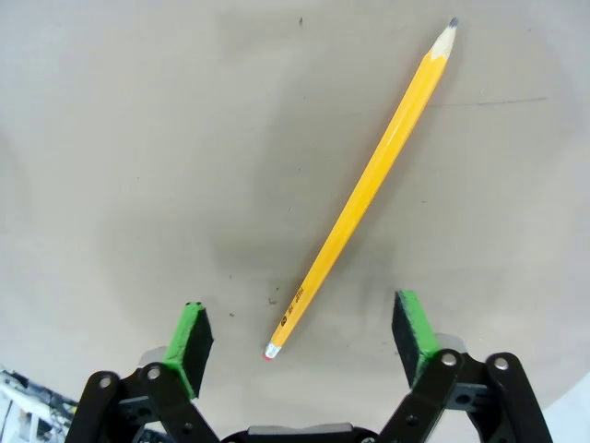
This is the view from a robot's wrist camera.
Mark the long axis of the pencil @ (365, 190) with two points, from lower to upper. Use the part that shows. (265, 358) and (456, 19)
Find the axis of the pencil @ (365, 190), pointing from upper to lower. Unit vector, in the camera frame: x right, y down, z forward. x=-0.36, y=0.76, z=0.55
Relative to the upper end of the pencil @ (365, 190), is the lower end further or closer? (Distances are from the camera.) further
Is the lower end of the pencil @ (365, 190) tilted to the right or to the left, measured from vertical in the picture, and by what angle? to the left by 29 deg
